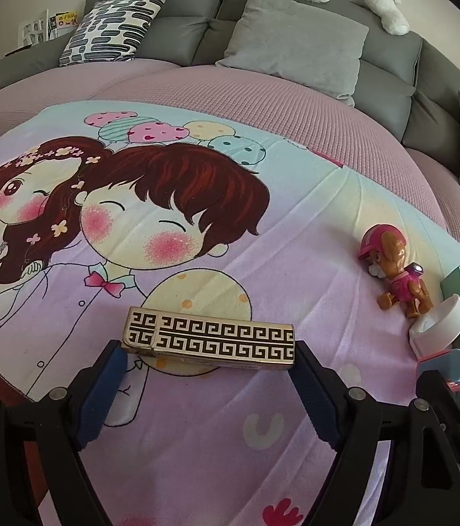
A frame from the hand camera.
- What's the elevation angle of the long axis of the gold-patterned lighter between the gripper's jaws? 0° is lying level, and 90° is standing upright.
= 5°.
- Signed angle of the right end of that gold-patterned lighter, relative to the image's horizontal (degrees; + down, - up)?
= 8
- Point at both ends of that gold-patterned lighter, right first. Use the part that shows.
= (295,350) and (124,326)
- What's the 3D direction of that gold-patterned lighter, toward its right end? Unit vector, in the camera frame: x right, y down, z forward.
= (0.99, 0.13, 0.03)
